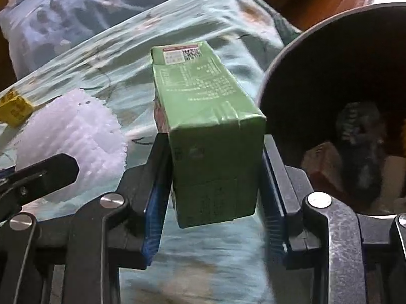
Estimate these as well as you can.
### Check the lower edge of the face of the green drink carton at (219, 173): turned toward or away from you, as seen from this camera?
Away

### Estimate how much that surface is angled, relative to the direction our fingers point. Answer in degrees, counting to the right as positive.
6

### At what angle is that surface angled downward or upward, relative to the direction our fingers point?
Down by 6 deg

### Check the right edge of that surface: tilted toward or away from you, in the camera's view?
Away

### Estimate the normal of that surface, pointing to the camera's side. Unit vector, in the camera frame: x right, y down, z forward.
[0.09, 0.60, -0.79]

